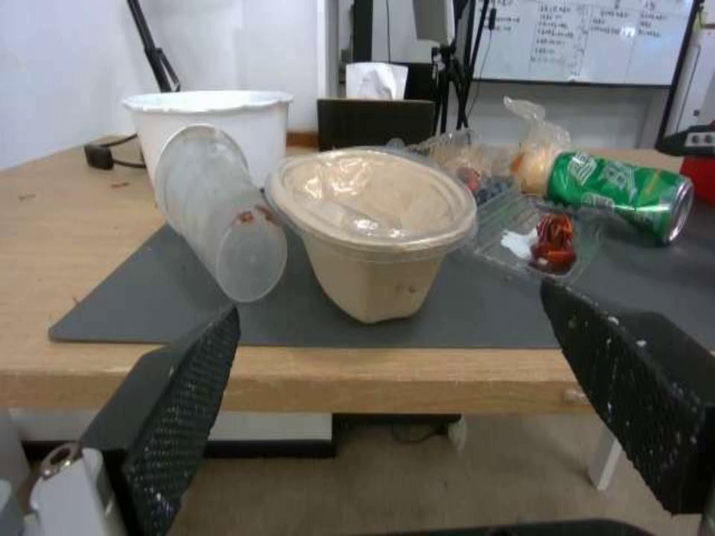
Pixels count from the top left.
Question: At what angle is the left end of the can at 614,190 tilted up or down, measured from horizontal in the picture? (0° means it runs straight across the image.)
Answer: 16 deg up.

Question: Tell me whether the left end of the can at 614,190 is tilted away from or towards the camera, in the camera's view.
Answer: Away from the camera.

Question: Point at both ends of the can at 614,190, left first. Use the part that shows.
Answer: 550,172 and 689,210

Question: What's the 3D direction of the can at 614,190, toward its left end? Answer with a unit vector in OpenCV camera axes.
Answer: (-0.43, -0.35, 0.83)

